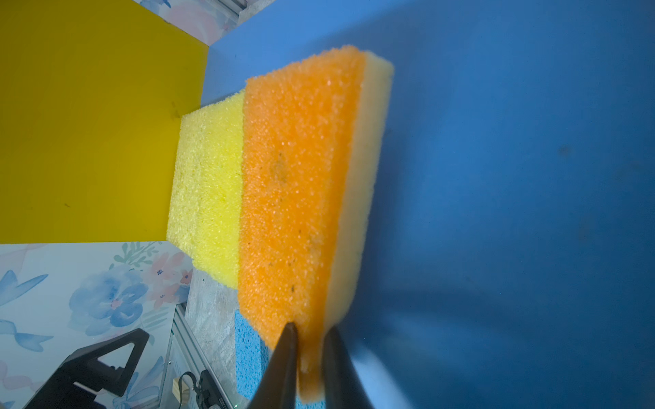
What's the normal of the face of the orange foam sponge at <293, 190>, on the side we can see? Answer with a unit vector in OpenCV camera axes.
(-0.69, 0.00, -0.72)
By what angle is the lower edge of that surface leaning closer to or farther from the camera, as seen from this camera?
Closer to the camera by 3°.
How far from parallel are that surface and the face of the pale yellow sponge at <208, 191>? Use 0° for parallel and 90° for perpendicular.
5°.
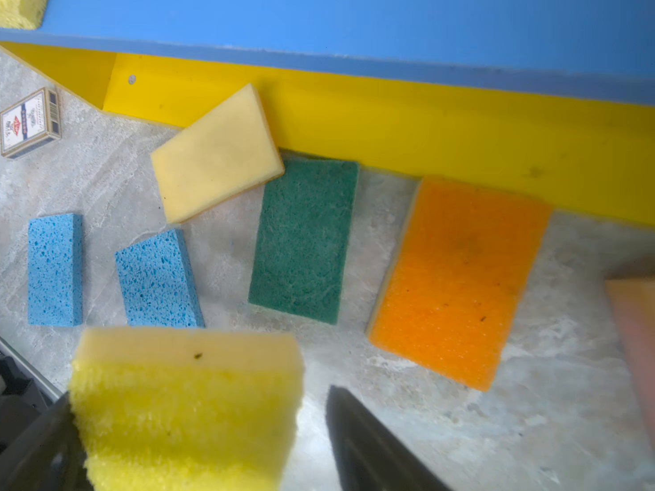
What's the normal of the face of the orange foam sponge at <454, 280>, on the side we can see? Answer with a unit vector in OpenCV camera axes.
(-0.05, -0.07, -1.00)
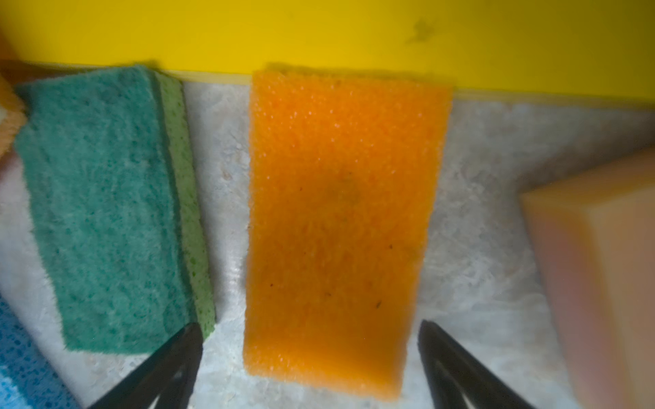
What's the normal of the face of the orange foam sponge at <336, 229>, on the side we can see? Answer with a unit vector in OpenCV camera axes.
(-0.08, 0.17, -0.98)
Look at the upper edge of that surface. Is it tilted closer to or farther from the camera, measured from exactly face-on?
Closer to the camera.
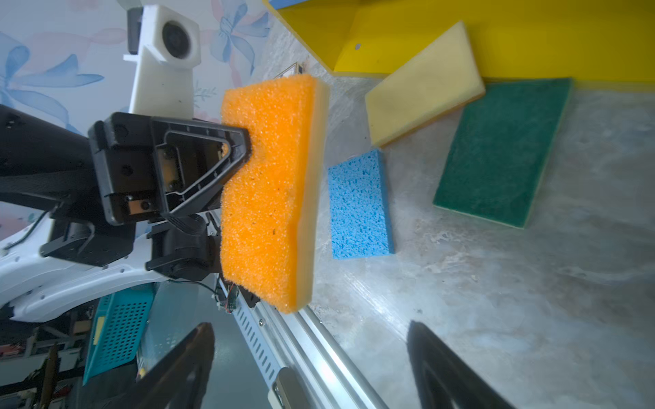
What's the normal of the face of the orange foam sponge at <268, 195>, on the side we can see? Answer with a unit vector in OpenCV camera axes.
(-0.54, 0.05, -0.84)
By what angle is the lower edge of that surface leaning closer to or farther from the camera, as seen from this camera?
Farther from the camera by 2°.
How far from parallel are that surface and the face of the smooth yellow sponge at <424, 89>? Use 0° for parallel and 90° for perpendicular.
17°.
